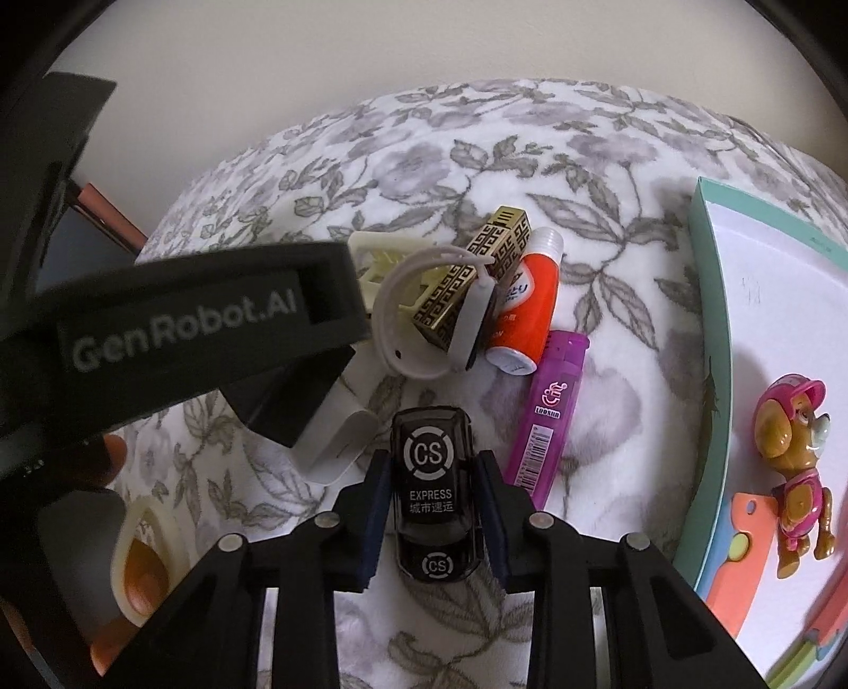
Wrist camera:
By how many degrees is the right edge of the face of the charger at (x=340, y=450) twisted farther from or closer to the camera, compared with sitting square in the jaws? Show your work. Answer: Normal (right, down, forward): x=0.69, y=0.48, z=-0.55
Line between the fingertips: x=1.00, y=0.00, z=-0.02
Result: 44° farther from the camera
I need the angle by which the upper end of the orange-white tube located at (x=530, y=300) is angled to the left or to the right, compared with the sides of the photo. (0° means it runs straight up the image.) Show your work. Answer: Ends: upper (x=550, y=227); lower (x=506, y=373)
Result: 17° to the right
